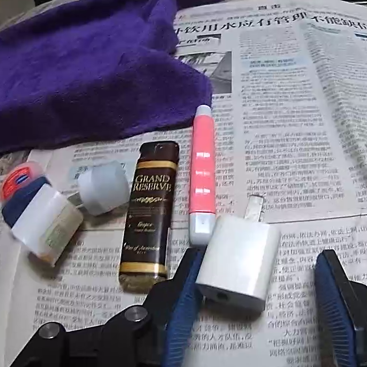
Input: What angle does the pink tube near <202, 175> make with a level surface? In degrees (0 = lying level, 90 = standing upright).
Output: 3 deg
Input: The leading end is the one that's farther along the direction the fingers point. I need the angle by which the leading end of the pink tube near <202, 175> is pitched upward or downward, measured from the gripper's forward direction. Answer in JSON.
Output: {"direction": "up", "degrees": 42}
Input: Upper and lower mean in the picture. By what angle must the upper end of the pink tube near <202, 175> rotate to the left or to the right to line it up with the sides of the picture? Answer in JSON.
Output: {"turn": "left", "degrees": 1}
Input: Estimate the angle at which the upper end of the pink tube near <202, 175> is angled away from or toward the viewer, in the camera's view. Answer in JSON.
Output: {"direction": "away", "degrees": 37}
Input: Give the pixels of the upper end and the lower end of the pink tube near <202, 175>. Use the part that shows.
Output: <205, 105> and <202, 245>
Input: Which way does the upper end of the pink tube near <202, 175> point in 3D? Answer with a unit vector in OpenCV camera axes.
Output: (0.05, -0.84, 0.54)
